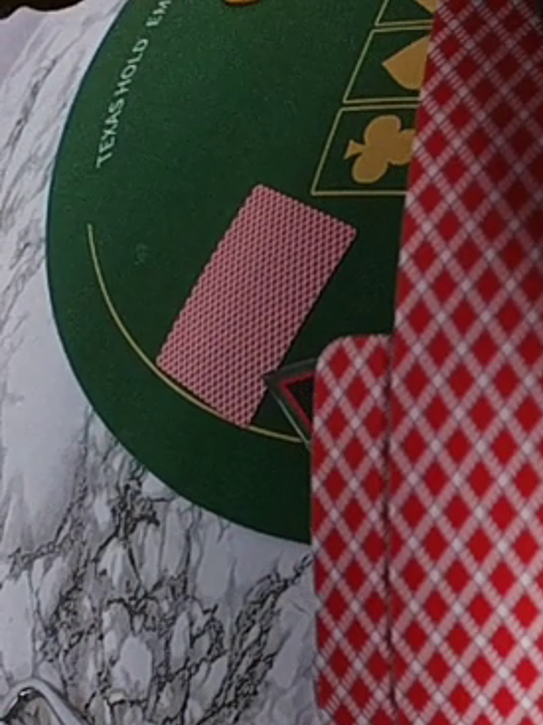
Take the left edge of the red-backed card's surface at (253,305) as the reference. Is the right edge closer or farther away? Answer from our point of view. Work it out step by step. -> Normal (right, down, forward): (-0.55, -0.24, -0.80)
Result: closer
